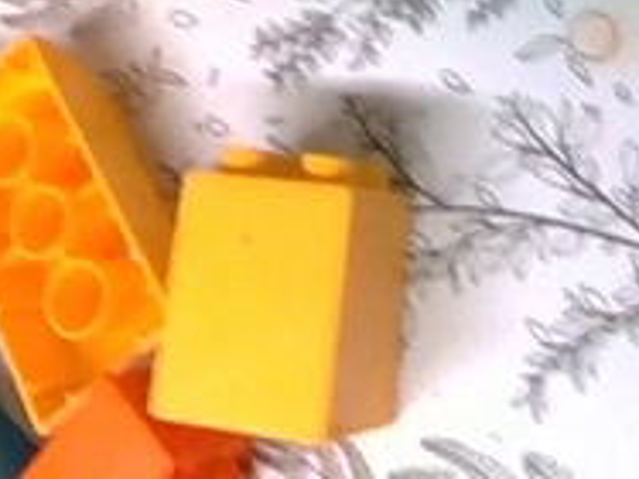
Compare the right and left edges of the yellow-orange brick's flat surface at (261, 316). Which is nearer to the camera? right
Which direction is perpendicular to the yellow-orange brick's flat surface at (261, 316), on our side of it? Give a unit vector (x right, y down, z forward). (-0.37, -0.04, -0.93)
